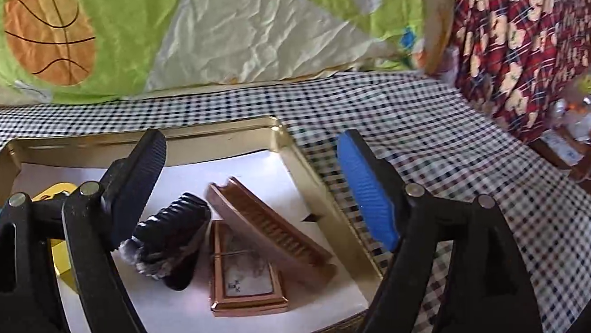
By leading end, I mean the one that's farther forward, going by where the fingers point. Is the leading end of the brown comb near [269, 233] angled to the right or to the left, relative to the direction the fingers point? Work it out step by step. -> Ends: left [212, 182]; right [330, 279]
Axis, right to left (right, down, forward): x=-0.77, y=-0.56, z=0.31
Fingers: x=-0.15, y=-0.60, z=0.78
Result: to the left
